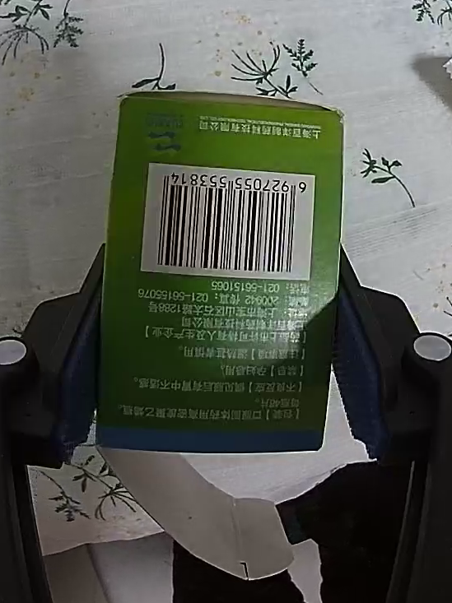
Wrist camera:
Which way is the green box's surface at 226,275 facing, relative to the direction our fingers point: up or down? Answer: Up
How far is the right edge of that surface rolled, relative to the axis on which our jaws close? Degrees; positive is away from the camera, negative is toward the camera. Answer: 5
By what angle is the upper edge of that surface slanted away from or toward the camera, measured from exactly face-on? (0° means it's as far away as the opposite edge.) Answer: Toward by 4°
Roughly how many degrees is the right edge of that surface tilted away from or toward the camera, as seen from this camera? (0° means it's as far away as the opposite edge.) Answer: Away by 7°
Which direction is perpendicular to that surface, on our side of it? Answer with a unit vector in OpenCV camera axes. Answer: x=0.12, y=0.12, z=-0.99
